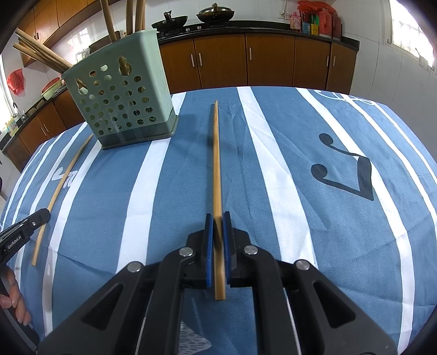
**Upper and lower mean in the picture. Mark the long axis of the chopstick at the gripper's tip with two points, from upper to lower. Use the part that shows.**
x=215, y=100 and x=220, y=300

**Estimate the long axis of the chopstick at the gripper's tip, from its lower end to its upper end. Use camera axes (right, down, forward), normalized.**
x=-0.03, y=-0.76, z=0.66

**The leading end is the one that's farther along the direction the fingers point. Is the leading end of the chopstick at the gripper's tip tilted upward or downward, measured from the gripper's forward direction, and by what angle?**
up by 34°

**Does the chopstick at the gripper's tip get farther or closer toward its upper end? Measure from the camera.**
farther

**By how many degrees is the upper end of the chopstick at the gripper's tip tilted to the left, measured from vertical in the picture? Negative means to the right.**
2

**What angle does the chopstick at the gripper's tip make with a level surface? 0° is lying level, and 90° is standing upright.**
1°

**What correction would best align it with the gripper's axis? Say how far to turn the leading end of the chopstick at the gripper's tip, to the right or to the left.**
turn it right by 2°

